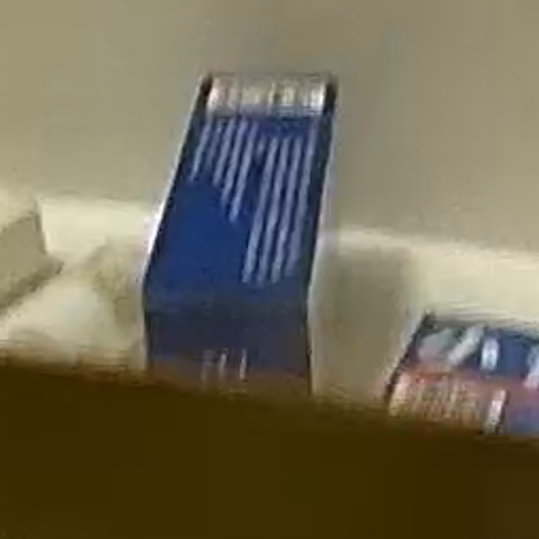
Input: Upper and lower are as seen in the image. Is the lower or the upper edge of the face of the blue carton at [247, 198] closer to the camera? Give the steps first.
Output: Normal (right, down, forward): [-0.02, -0.84, -0.54]
Result: The lower edge.
